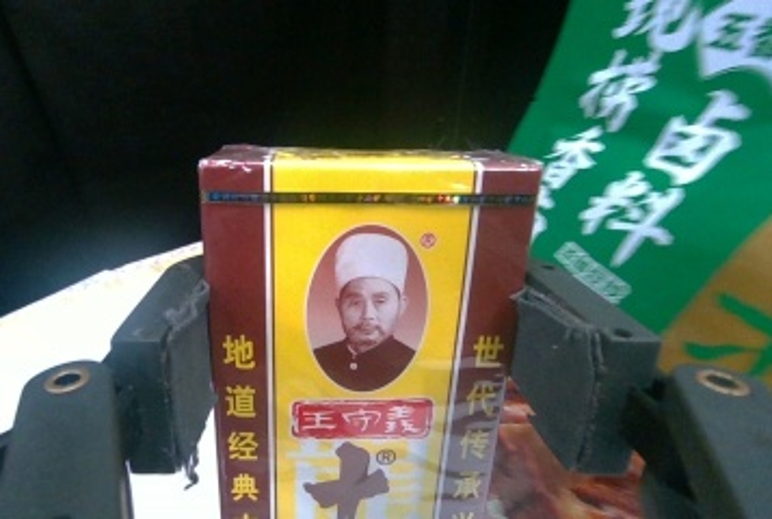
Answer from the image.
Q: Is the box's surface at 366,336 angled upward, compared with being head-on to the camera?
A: no
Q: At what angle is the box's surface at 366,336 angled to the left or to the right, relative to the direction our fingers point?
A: 1° right
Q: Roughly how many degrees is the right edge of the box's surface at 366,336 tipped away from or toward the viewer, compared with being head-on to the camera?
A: 8° away
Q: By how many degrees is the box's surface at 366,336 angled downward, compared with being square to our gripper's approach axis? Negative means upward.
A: -2
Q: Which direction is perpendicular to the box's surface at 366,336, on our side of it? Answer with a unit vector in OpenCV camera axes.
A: (0.17, 0.27, -0.95)
